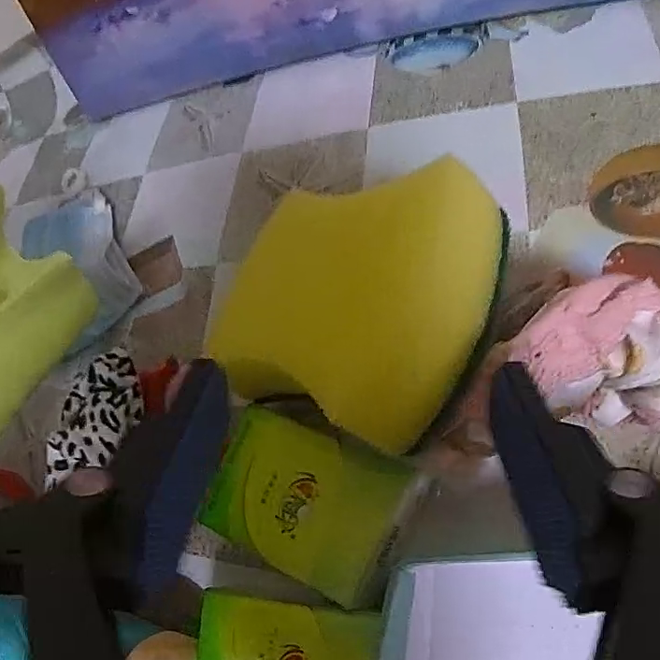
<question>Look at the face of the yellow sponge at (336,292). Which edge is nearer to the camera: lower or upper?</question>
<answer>Lower.</answer>
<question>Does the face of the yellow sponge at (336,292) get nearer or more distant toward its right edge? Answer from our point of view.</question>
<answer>Nearer.</answer>
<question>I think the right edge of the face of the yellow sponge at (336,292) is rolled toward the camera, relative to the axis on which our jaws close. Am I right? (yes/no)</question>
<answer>Yes.</answer>
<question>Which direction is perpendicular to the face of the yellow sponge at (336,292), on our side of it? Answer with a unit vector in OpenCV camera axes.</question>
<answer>(-0.68, -0.41, -0.61)</answer>
